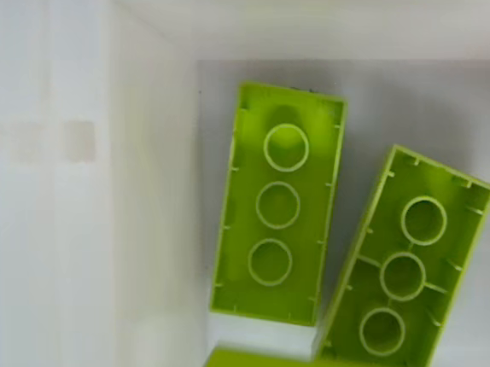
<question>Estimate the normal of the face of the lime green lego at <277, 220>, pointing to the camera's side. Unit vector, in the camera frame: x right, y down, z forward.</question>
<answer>(-0.17, 0.06, -0.98)</answer>
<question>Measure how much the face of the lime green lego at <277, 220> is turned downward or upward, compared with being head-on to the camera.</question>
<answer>7 deg down</answer>
